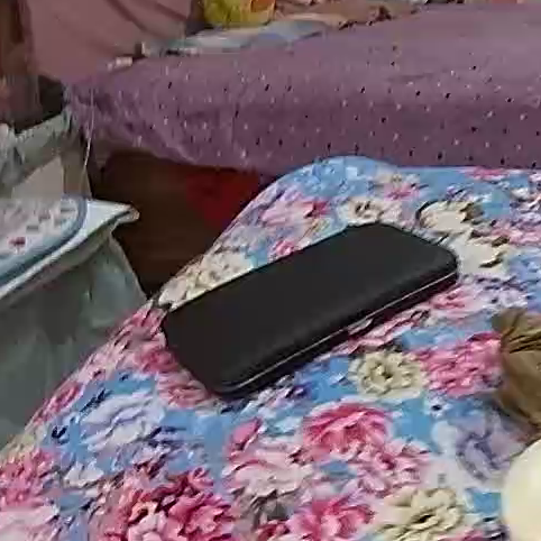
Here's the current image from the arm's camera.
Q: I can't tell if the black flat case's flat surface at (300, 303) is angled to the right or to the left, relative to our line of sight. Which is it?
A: left
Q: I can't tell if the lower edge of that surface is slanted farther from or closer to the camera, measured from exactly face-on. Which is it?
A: closer
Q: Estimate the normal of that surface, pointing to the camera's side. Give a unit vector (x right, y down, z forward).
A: [-0.15, -0.87, -0.47]
